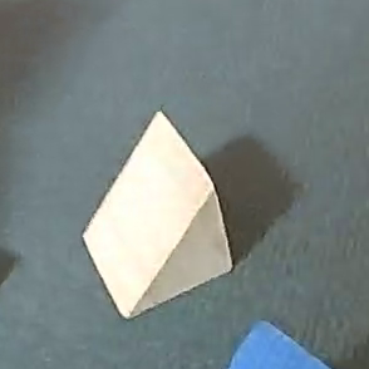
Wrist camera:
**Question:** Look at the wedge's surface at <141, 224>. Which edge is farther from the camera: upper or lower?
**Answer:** The upper edge.

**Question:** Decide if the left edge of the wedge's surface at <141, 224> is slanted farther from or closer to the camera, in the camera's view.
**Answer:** Farther from the camera.

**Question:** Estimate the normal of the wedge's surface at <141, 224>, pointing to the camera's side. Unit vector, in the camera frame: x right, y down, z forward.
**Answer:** [-0.83, -0.23, -0.51]

